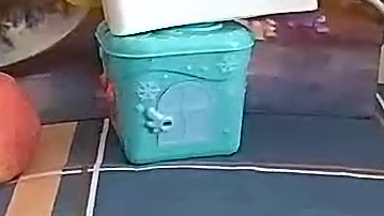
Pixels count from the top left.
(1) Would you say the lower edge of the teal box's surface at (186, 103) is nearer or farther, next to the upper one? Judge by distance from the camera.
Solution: farther
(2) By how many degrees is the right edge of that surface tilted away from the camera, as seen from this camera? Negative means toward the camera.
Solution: 15
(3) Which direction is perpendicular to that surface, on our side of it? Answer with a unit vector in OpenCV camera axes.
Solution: (0.24, 0.41, -0.88)
